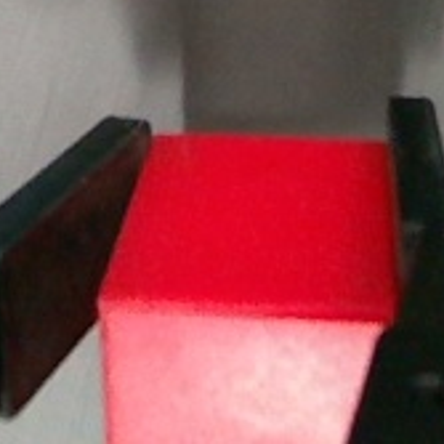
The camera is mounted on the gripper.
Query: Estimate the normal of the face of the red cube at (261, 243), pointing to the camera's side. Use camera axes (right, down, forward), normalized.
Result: (0.03, -0.76, -0.64)
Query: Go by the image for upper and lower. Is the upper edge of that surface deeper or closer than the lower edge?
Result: deeper
